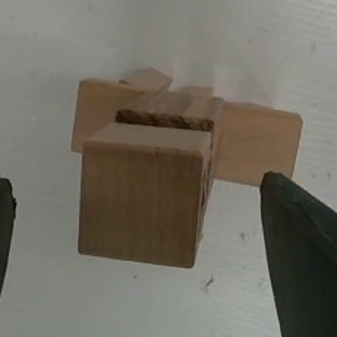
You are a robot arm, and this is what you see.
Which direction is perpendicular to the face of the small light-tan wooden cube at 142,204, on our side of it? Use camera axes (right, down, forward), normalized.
[-0.05, 0.28, -0.96]

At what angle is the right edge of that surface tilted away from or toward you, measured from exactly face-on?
toward by 5 deg

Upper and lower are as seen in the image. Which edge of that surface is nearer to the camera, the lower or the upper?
upper

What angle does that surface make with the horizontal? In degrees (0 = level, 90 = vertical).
6 deg

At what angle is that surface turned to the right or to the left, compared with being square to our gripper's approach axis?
left by 4 deg

